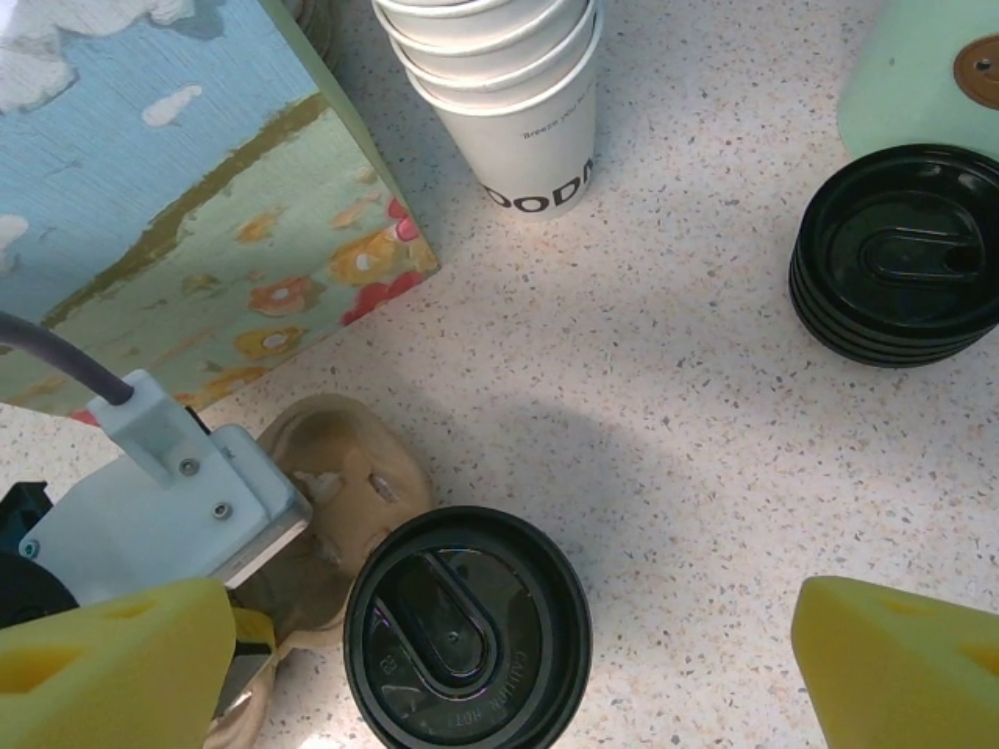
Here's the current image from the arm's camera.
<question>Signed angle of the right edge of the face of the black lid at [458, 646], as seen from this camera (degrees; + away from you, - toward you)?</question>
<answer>-17</answer>
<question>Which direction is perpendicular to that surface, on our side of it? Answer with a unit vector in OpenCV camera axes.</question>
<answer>x=-0.23, y=-0.31, z=-0.92</answer>
